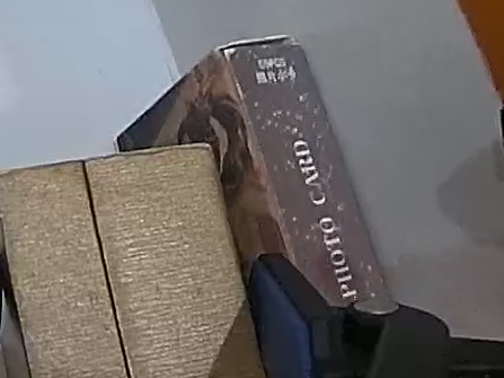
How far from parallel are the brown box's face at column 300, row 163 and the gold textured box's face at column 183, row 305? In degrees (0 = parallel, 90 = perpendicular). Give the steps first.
Normal (right, down, forward): x=0.48, y=-0.35, z=-0.80
Other normal: x=0.30, y=-0.25, z=-0.92
Result: 14°

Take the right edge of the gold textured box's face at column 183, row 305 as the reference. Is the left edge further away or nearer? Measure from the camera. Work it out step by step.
Normal (right, down, forward): x=0.30, y=-0.25, z=-0.92
Result: Nearer

